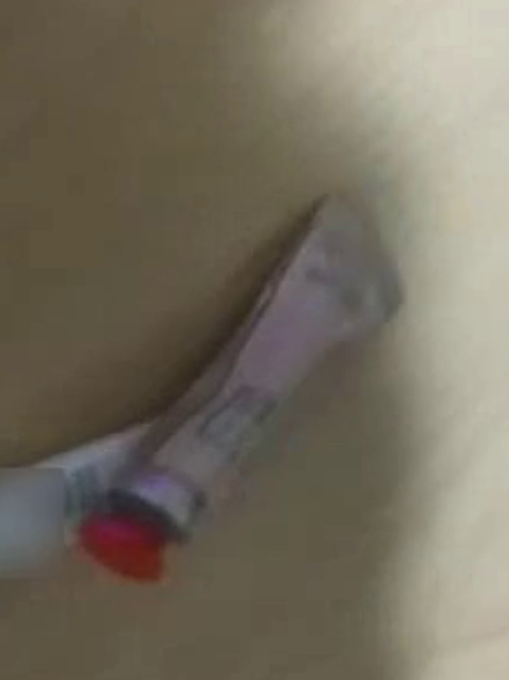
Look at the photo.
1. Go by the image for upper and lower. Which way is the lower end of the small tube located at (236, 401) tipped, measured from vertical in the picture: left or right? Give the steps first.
Ends: lower (103, 565); upper (383, 221)
Result: Left.
